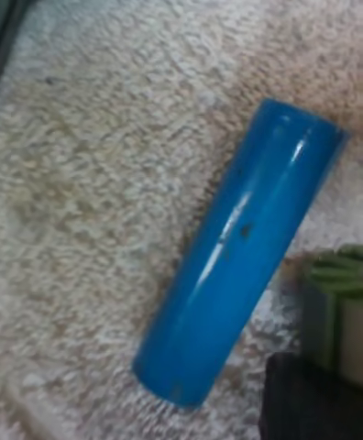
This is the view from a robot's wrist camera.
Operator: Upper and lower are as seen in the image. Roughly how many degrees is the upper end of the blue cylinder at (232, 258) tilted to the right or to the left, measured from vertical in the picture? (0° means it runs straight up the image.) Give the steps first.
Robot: Ends: upper (308, 112); lower (160, 397)
Result: 27 deg right.
